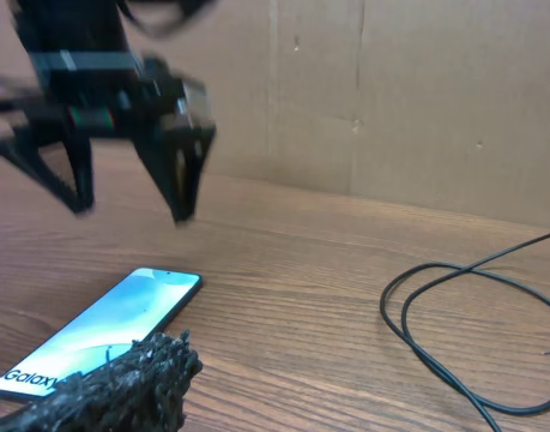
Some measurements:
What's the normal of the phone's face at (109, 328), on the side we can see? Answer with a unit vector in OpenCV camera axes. (-0.06, -0.89, -0.46)
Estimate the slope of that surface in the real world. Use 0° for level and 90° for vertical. 2 degrees
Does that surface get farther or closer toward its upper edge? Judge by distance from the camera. farther
